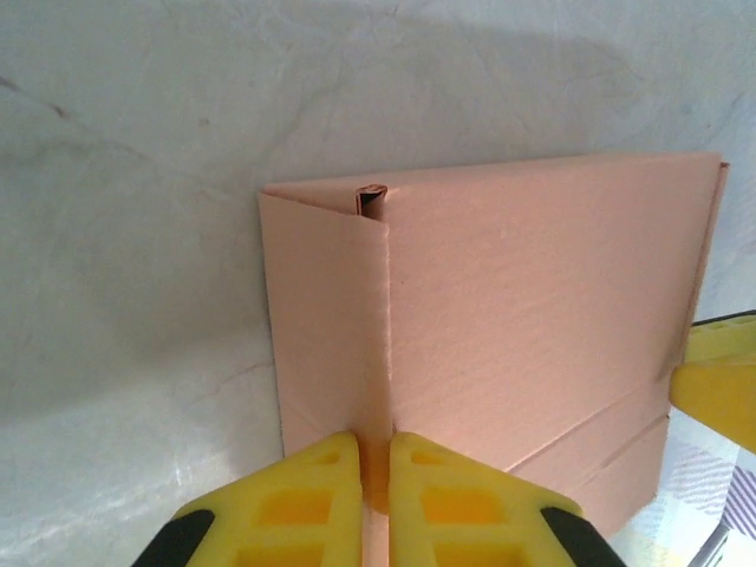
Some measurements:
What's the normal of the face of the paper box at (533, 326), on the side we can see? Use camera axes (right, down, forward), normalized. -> x=0.60, y=0.22, z=-0.77
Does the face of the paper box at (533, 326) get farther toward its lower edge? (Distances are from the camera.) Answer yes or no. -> Yes
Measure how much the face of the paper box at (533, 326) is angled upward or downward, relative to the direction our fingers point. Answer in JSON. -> {"direction": "up", "degrees": 10}
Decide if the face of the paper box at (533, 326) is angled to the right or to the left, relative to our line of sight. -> Right
